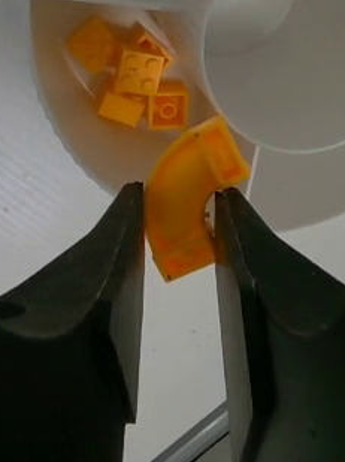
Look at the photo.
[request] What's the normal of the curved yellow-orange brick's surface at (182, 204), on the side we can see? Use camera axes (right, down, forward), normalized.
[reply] (-0.13, 0.29, -0.95)
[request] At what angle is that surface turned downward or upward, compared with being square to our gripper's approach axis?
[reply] upward by 43°
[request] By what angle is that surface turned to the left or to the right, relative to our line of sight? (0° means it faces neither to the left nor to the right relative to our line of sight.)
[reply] to the left by 7°
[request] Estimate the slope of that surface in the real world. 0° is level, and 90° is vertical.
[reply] 24°
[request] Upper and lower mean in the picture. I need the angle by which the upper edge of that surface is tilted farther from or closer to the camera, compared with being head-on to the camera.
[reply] closer to the camera by 15°
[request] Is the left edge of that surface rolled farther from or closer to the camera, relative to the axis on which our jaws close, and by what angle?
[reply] farther from the camera by 6°
